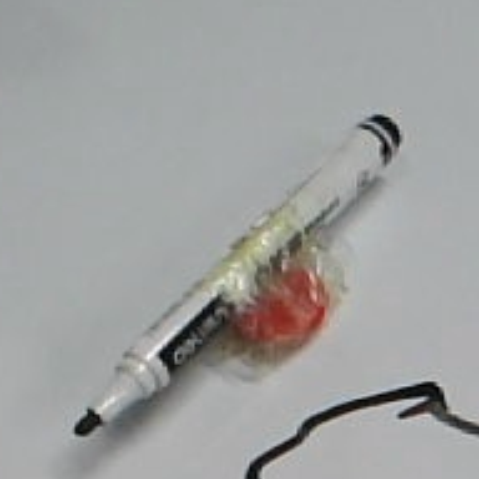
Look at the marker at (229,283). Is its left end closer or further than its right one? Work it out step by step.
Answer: Ends: left (76,432); right (393,123)
Axis, right to left (right, down, forward): [-0.65, 0.61, -0.46]
Result: Closer
